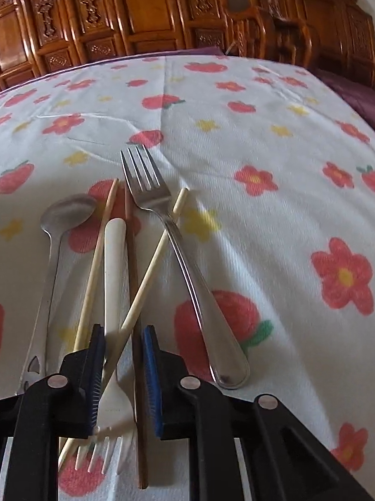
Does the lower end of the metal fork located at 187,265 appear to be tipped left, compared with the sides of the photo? no
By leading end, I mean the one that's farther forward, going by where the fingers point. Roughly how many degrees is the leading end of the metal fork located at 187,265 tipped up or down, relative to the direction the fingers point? up by 42°
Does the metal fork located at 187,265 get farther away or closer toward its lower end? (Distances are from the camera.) closer
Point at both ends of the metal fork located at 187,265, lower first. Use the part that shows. 237,387 and 127,147
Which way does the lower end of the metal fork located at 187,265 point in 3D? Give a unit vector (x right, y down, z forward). [0.38, 0.77, -0.51]
